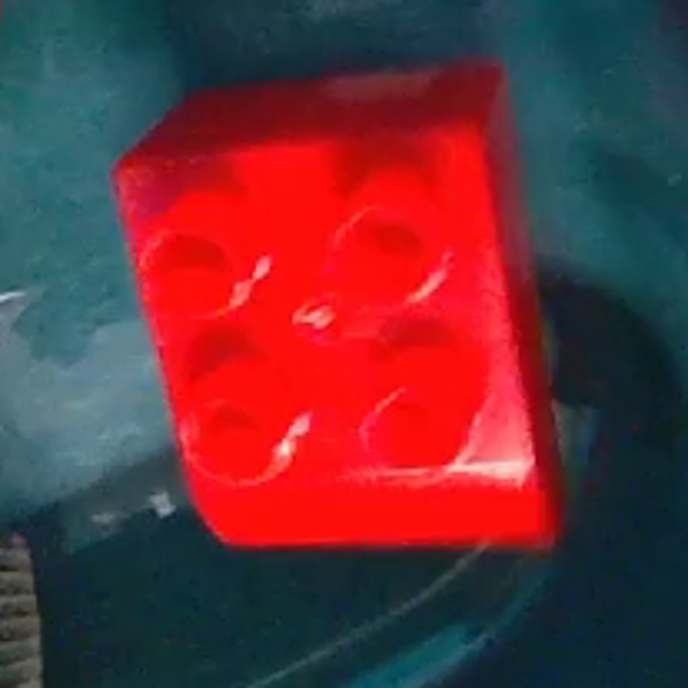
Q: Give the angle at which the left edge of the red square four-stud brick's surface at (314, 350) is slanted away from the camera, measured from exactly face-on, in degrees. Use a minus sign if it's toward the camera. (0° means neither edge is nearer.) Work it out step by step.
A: Normal (right, down, forward): [-0.02, 0.35, -0.94]
Result: 2
